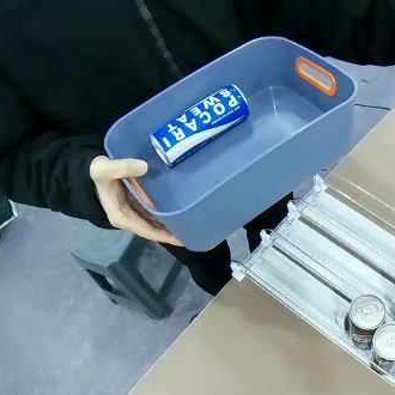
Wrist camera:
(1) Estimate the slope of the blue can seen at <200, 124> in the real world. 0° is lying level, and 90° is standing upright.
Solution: 2°
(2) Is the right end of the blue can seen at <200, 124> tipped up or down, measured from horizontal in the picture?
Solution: up
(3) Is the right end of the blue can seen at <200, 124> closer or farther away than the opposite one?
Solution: farther away
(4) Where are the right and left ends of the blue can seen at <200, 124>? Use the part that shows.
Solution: <244, 97> and <157, 152>
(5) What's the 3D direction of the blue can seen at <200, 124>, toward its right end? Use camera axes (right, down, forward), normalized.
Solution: (0.81, -0.57, 0.12)
